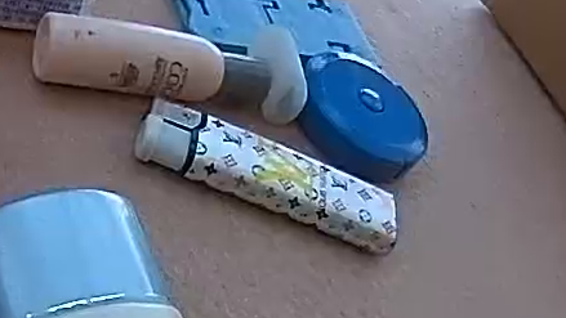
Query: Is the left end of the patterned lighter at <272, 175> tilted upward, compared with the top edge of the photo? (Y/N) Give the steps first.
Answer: Ends: left <142, 121>; right <399, 233>
Result: Y
